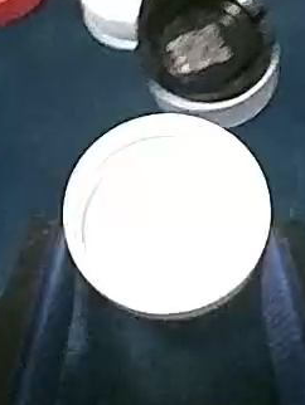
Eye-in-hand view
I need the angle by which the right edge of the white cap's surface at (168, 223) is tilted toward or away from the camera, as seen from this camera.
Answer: toward the camera by 4°
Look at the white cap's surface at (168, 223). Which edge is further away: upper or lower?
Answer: the upper edge
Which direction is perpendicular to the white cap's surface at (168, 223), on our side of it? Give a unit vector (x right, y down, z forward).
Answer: (-0.08, -0.22, -0.97)
